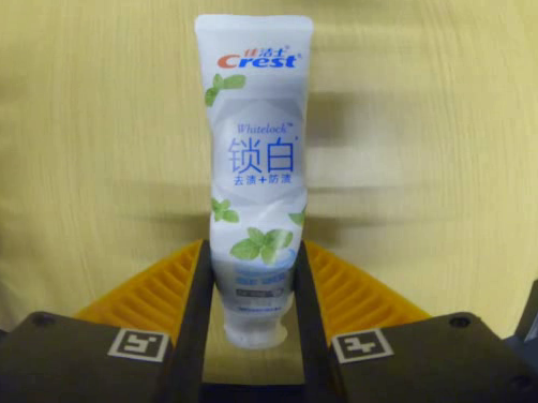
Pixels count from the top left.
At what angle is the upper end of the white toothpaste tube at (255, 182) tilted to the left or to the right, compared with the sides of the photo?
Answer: 0°.
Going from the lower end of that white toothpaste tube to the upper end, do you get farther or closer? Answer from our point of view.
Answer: Closer.
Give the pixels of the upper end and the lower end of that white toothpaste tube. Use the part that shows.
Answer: (254, 13) and (253, 348)
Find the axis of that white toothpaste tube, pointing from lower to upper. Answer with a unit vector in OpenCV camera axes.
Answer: x=0.01, y=-0.95, z=-0.31
